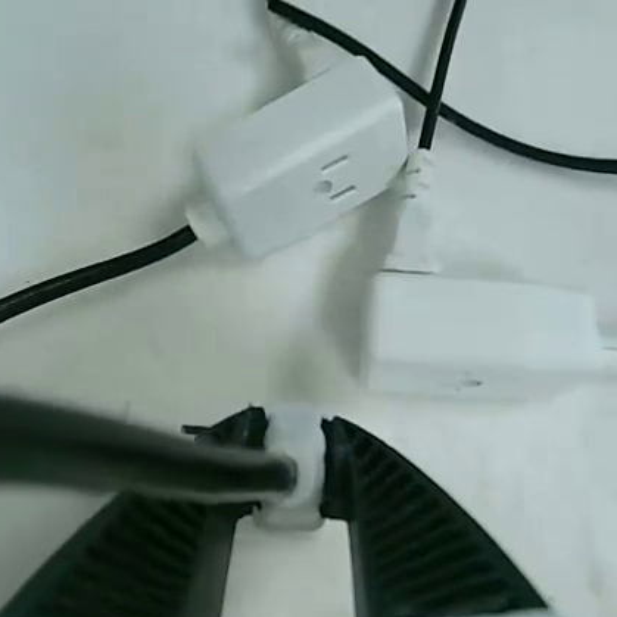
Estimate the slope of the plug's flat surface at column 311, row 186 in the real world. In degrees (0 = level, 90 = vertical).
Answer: 73 degrees
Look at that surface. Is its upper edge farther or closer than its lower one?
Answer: Closer
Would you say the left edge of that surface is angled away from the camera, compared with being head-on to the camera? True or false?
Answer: False
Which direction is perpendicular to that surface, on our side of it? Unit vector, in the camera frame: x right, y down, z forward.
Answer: [0.43, 0.73, -0.54]
